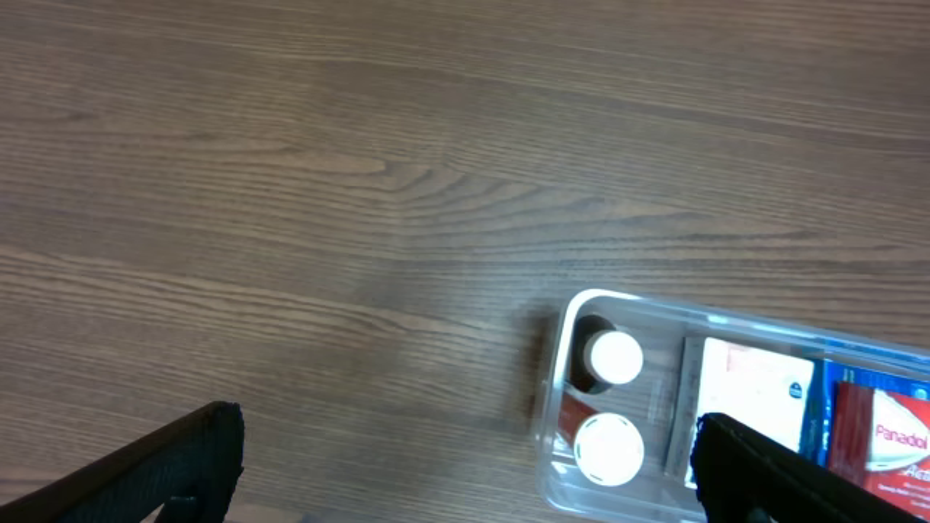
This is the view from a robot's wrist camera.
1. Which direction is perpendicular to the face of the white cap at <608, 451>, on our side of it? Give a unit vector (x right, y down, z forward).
(-0.02, -0.14, -0.99)
